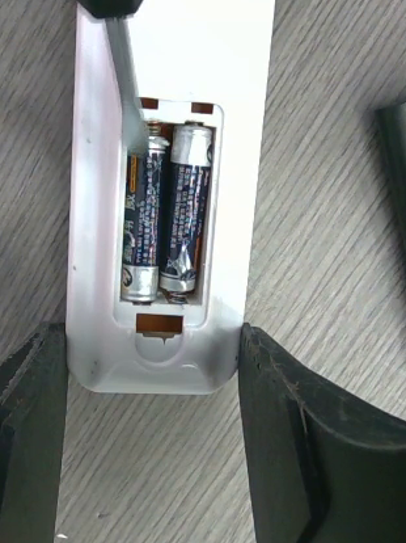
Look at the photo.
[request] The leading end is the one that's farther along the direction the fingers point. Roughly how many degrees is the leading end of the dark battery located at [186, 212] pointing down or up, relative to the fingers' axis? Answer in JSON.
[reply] {"direction": "up", "degrees": 53}
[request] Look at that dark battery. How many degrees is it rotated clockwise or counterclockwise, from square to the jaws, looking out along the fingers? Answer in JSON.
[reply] {"direction": "clockwise", "degrees": 7}
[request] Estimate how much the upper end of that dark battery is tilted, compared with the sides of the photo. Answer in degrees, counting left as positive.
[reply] -6
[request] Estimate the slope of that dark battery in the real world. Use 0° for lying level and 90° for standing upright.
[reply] 2 deg
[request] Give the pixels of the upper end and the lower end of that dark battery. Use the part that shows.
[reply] [195, 125] and [177, 297]
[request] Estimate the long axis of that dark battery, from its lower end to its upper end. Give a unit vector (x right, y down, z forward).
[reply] (0.11, -0.97, -0.22)
